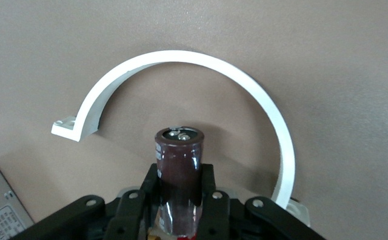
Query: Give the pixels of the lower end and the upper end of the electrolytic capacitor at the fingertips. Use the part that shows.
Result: (178, 238) and (181, 126)
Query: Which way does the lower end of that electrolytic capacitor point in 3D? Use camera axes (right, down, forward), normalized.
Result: [-0.03, 0.98, 0.22]
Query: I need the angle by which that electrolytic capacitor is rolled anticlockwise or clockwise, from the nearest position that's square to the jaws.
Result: 3° clockwise
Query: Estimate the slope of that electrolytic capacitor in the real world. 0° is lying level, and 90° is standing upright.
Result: 3°
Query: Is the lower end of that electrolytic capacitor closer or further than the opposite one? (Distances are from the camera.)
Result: further
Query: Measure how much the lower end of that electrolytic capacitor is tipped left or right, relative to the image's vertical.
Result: 1° left
